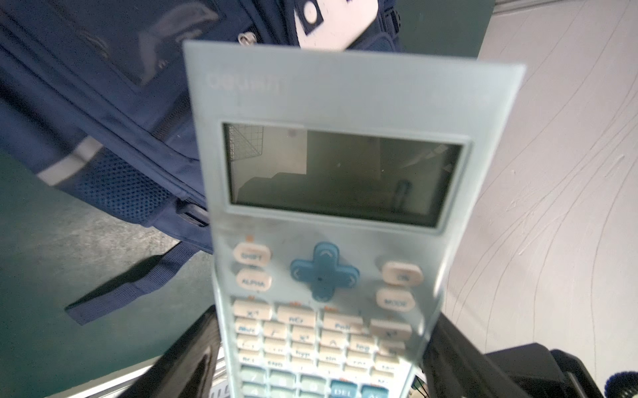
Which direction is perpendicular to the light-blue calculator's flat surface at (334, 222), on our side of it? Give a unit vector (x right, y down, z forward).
(-0.09, 0.38, -0.92)

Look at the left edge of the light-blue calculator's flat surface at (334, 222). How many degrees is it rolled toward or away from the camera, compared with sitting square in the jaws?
away from the camera by 6 deg

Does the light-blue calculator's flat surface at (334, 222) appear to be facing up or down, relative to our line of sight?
down

